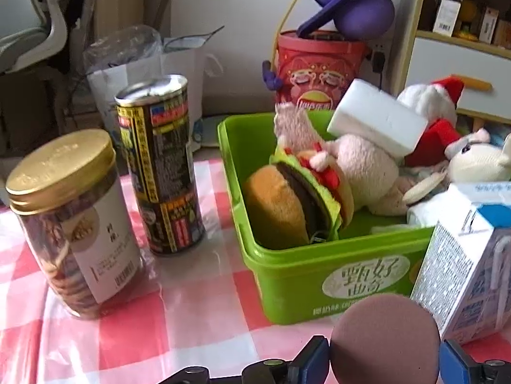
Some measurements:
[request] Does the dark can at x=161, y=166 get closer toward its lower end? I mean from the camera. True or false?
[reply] false
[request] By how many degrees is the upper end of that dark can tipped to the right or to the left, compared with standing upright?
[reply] 1 degree left
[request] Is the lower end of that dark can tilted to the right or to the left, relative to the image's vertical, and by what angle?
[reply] 10 degrees right
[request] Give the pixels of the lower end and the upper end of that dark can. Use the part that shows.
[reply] x=180, y=252 and x=150, y=79
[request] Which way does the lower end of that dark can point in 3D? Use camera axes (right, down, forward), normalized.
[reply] x=0.06, y=0.85, z=0.52
